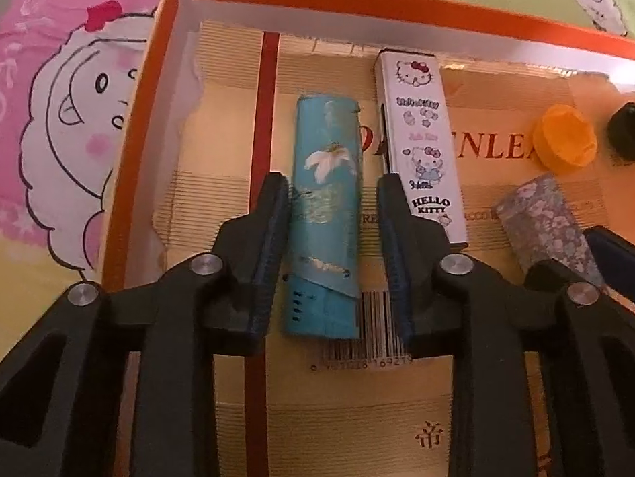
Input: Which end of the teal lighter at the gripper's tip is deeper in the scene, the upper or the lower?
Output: the upper end
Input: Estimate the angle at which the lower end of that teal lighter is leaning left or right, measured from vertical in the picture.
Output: 3° left
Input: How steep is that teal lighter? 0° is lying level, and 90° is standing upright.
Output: 0°
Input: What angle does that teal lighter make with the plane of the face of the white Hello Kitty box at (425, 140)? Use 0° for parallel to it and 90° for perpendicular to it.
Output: 0°
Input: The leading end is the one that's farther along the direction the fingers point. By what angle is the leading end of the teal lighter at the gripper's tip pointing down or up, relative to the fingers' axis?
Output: 39° up
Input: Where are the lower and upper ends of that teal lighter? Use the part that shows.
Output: (317, 338) and (331, 95)
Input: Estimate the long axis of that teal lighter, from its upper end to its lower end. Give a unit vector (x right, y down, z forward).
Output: [-0.06, 0.97, -0.22]
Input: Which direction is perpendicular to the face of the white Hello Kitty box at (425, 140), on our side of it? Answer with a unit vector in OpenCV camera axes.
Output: [0.17, -0.21, -0.96]
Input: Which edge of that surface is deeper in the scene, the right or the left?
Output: the right edge
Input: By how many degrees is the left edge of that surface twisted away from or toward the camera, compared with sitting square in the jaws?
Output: 11° toward the camera
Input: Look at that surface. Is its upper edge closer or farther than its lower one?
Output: farther
